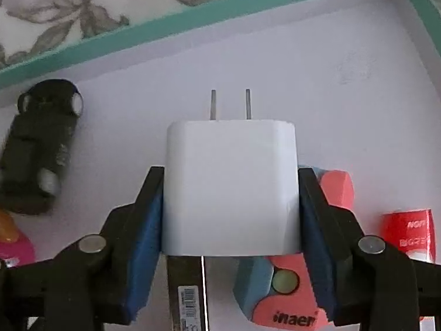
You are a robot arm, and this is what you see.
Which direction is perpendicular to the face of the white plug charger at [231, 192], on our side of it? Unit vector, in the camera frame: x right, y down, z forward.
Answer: (-0.06, -0.22, -0.97)
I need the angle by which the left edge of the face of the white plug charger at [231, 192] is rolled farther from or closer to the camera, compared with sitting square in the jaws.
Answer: Farther from the camera by 2 deg.
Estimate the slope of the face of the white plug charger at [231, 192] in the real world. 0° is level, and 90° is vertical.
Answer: 4 deg.
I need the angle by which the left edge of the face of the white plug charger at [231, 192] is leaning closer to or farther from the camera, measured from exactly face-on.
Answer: Farther from the camera by 2 deg.
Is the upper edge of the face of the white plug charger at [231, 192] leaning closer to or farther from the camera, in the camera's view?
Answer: Farther from the camera.
